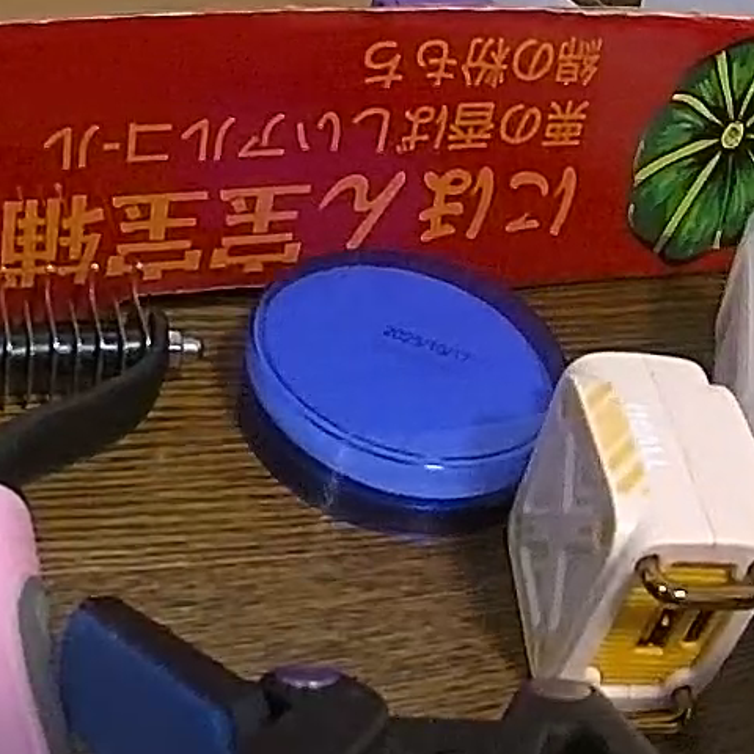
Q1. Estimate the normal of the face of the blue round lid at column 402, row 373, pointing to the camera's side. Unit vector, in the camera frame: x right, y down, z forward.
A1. (0.22, -0.74, -0.63)

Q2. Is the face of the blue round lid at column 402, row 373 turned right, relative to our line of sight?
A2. yes

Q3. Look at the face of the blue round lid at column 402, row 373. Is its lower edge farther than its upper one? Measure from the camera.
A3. no

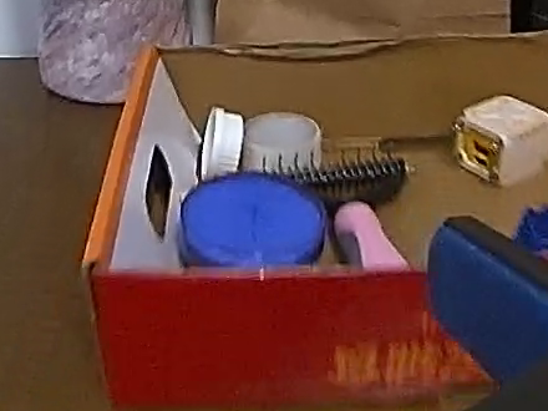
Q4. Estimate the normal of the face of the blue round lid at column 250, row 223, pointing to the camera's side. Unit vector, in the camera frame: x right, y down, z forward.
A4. (0.08, -0.73, -0.68)

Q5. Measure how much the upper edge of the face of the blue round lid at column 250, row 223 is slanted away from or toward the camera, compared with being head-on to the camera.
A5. 46 degrees away

